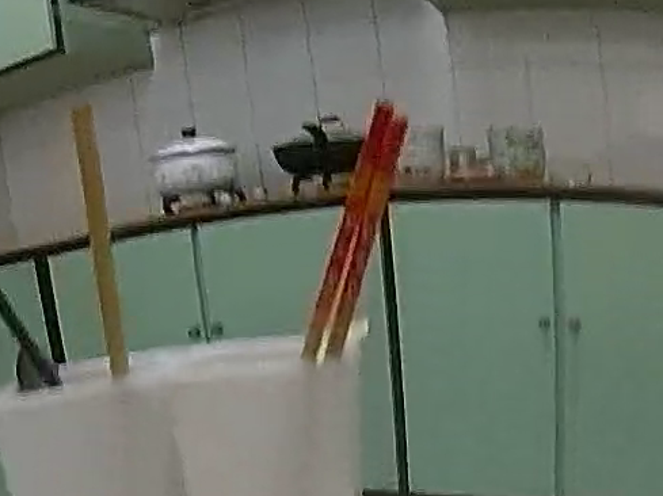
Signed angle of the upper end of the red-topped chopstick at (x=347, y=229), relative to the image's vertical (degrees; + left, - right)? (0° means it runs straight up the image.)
-16
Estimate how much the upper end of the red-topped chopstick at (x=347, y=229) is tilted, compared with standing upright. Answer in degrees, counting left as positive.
-20
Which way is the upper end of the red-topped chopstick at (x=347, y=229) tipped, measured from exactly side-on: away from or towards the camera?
towards
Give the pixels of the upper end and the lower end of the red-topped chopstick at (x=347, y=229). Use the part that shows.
(x=386, y=100) and (x=309, y=361)
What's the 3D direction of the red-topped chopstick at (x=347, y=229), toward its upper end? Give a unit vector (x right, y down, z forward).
(0.24, -0.91, -0.33)
